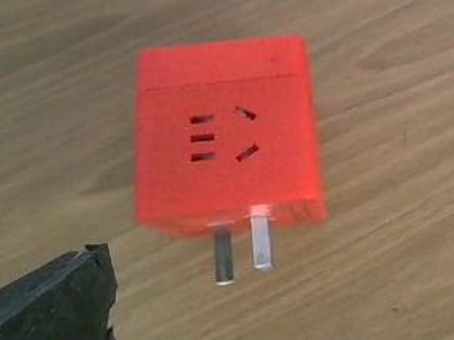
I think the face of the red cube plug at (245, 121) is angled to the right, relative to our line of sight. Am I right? no
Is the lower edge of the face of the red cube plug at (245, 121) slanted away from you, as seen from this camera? no
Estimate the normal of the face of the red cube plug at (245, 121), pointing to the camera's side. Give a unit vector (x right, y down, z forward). [-0.19, -0.20, -0.96]
